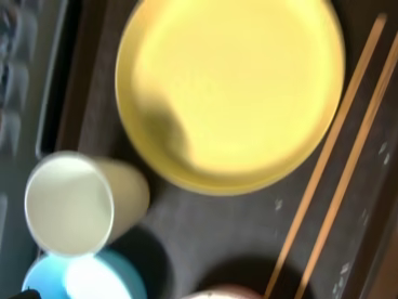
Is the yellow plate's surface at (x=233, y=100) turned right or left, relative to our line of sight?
left
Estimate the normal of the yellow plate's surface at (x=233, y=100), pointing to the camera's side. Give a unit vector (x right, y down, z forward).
[-0.30, -0.01, -0.96]
